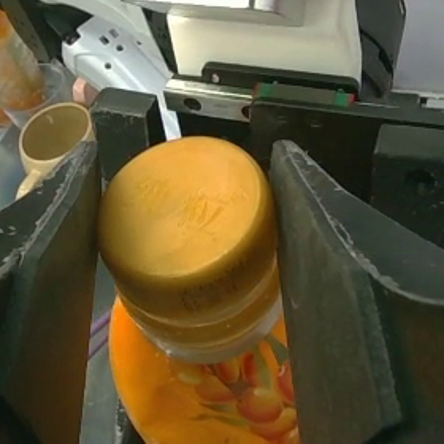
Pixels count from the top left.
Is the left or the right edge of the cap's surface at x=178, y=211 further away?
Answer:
The left edge.
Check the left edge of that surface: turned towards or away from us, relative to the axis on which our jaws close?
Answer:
Away from us.
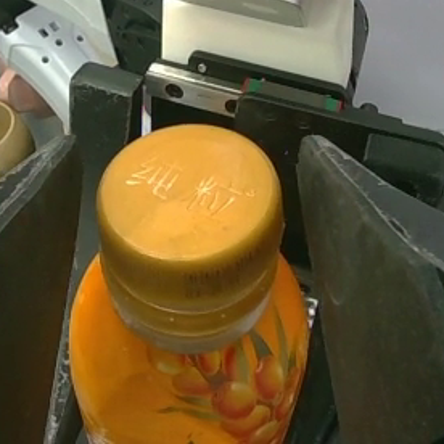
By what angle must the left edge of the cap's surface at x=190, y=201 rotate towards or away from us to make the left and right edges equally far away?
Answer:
Turn it 3° towards us.
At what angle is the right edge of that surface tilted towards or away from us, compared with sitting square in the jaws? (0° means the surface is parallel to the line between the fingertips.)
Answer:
2° towards us.
